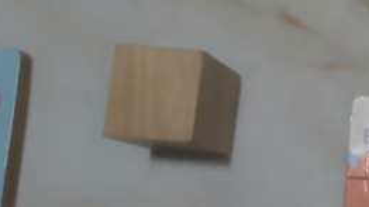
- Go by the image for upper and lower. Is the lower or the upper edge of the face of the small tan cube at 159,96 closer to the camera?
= The lower edge
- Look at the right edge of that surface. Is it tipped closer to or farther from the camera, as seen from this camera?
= Closer to the camera
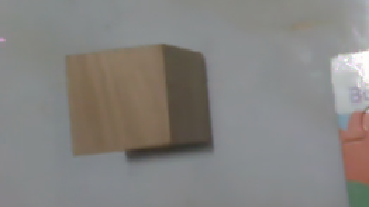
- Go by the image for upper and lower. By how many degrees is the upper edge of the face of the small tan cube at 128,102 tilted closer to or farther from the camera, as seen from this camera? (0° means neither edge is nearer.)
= Closer to the camera by 3 degrees
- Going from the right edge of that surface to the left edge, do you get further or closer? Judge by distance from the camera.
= Further
